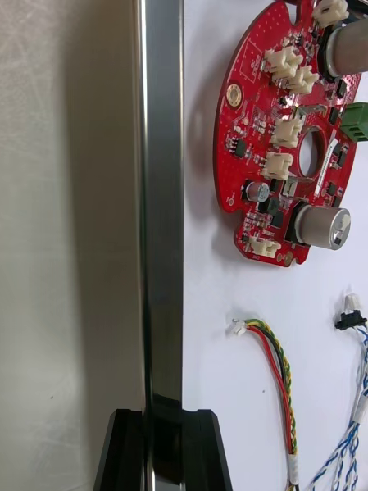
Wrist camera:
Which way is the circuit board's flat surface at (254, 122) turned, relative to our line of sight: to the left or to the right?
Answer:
To the right.
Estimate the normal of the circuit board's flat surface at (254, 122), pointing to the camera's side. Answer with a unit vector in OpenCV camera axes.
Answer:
x=0.56, y=0.20, z=-0.81
